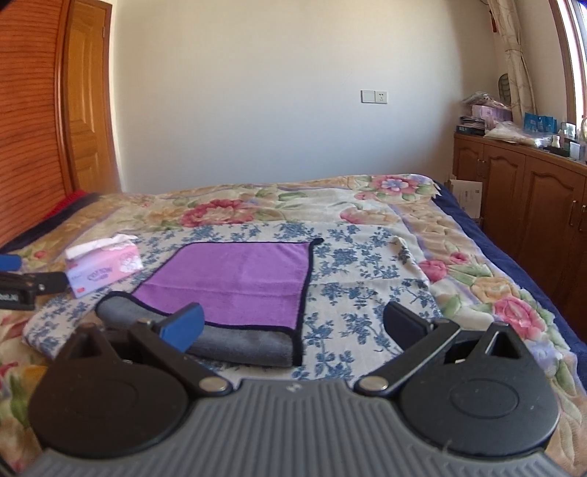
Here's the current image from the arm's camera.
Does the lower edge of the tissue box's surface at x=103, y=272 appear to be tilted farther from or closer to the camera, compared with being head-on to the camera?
Farther.
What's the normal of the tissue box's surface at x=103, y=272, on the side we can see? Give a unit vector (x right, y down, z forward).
x=0.74, y=0.22, z=-0.64
